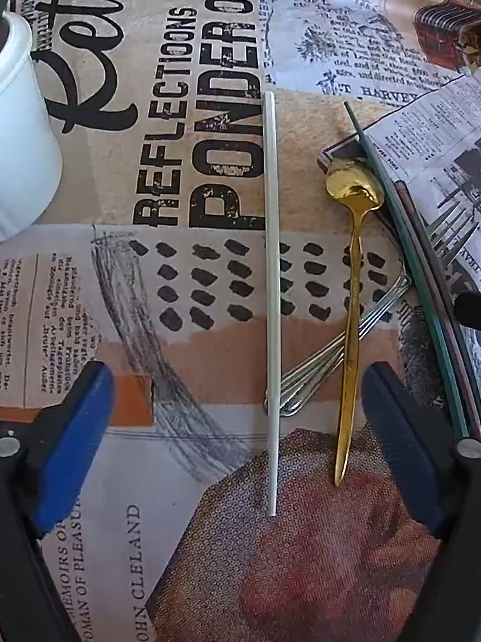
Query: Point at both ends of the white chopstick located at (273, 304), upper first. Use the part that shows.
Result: (268, 91) and (270, 517)
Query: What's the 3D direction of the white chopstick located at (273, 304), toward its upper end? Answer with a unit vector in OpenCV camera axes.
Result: [0.02, -0.97, 0.25]
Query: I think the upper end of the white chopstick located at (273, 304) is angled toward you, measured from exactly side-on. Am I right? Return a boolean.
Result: false
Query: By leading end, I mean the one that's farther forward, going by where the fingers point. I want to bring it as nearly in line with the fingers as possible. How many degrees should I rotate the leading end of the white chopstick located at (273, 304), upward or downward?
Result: turn it 52 deg downward
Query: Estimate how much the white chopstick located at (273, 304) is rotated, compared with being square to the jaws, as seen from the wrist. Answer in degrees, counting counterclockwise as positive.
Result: -2
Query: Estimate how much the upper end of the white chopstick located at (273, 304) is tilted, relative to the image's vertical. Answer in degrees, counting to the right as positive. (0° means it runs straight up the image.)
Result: 0
